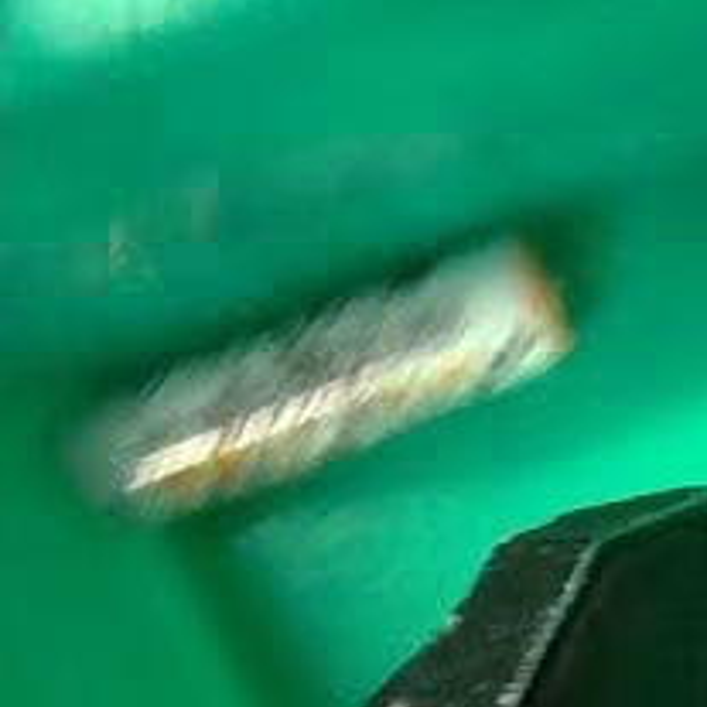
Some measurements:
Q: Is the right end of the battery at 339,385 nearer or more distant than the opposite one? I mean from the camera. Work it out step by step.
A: Ends: right 558,296; left 88,486
Axis, left to right (right, down, forward): [0.89, -0.42, -0.19]
Result: Nearer
